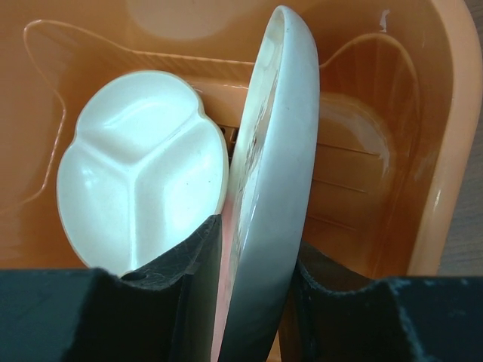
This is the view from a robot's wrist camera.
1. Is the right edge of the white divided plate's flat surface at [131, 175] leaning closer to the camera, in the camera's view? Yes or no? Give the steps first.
Normal (right, down, forward): x=-0.38, y=-0.09, z=-0.92
Result: yes
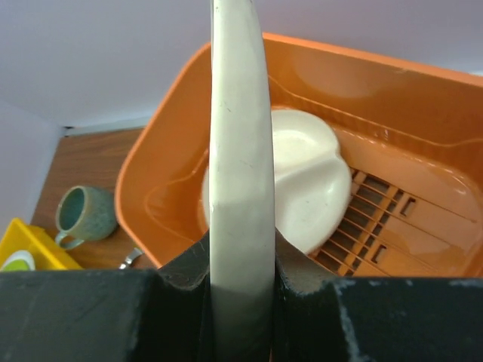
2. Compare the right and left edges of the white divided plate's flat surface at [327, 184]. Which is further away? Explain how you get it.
Normal (right, down, forward): x=-0.54, y=-0.22, z=-0.81
Result: left
